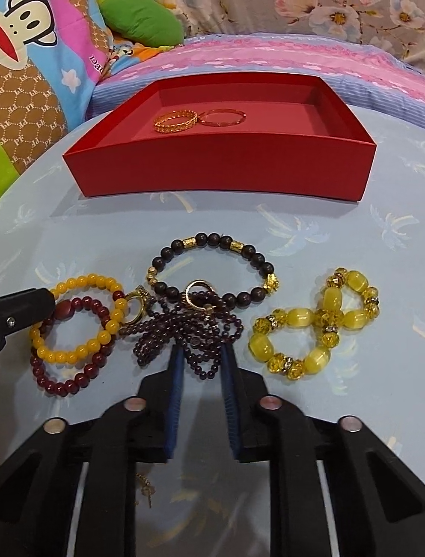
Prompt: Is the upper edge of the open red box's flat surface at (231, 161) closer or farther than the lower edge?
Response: closer

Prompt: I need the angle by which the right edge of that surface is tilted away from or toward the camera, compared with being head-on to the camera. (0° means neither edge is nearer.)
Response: 8° toward

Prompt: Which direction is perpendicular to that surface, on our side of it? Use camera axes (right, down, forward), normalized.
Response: (-0.17, 0.84, -0.52)

